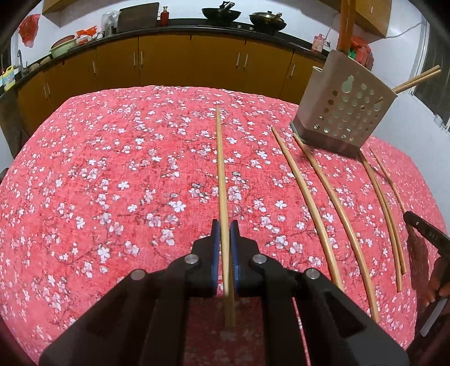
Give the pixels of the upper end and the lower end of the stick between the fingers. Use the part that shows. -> column 218, row 106 and column 230, row 328
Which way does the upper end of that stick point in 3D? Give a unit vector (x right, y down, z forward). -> x=-0.05, y=-0.74, z=0.67
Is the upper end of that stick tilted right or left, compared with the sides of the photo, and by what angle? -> 3 degrees left
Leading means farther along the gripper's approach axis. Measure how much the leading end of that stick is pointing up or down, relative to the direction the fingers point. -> 32 degrees up
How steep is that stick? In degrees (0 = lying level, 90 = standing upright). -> 4 degrees
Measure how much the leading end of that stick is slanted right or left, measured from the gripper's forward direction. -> 3 degrees left
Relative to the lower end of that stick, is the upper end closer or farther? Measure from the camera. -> Farther
